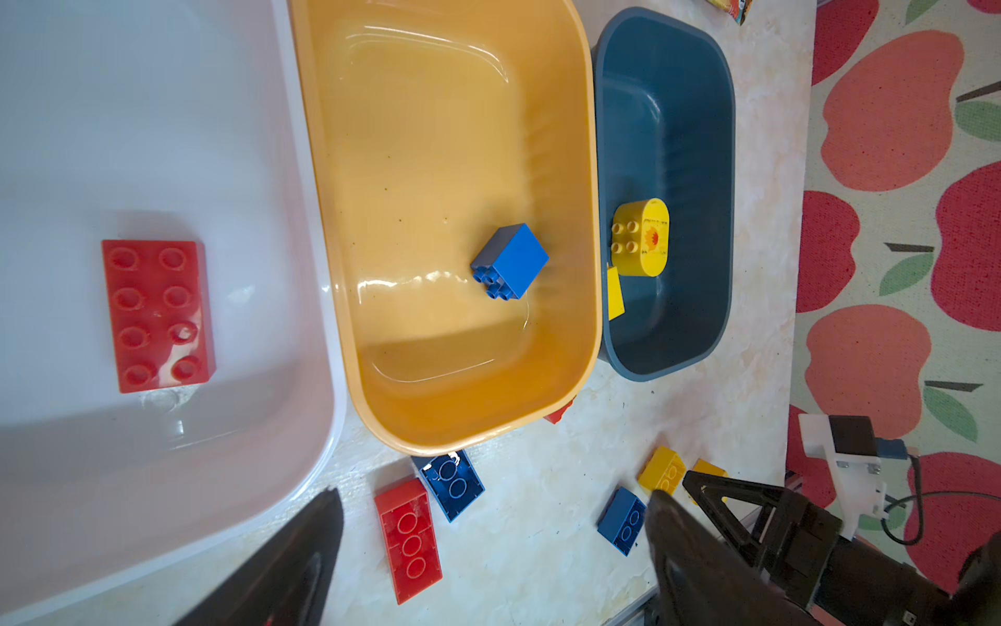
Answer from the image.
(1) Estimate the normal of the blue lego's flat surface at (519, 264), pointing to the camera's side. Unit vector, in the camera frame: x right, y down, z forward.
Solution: x=0.52, y=0.10, z=-0.85
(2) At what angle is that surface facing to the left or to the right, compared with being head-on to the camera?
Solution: 35° right
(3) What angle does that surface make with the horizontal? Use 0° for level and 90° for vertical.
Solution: 1°
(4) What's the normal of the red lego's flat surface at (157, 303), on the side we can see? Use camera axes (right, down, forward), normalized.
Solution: x=0.52, y=0.09, z=-0.85
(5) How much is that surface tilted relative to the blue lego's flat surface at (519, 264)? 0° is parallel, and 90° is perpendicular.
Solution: 1°
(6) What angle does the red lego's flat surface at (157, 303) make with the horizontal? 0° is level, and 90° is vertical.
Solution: 1°
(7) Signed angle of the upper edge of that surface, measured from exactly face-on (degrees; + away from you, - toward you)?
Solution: -4
